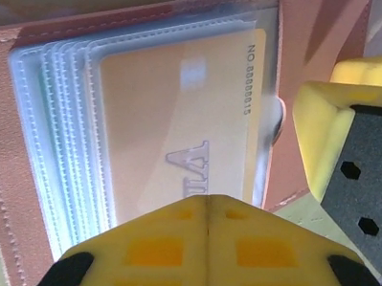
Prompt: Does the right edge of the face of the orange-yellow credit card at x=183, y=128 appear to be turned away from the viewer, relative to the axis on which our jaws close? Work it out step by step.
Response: Normal (right, down, forward): (0.48, 0.49, -0.73)
Line between the fingertips: (1.00, 0.02, -0.05)
Result: yep

